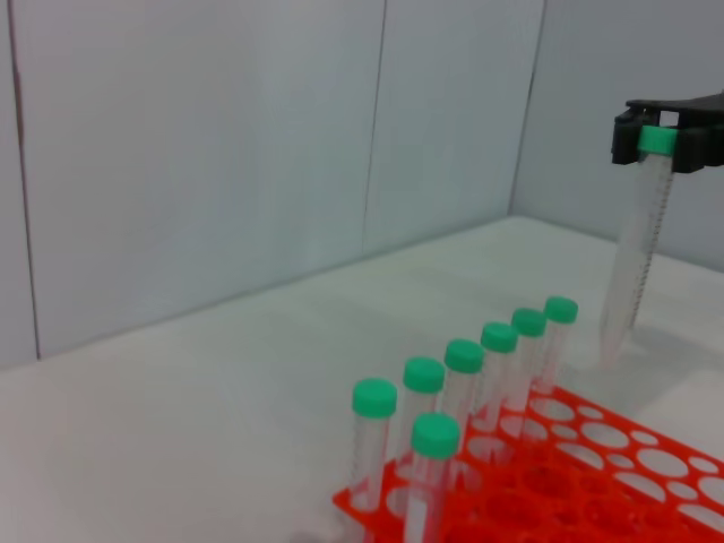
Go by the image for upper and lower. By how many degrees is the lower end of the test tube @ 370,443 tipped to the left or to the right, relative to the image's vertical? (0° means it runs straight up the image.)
To the left by 6°
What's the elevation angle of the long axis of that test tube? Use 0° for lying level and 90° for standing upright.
87°
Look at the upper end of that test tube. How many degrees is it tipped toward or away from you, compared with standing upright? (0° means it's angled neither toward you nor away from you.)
Toward me by 3°
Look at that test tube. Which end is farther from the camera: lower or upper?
The lower end
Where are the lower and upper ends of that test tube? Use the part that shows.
363,511 and 376,378
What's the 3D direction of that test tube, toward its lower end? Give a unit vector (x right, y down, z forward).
[-0.08, 0.91, 0.41]
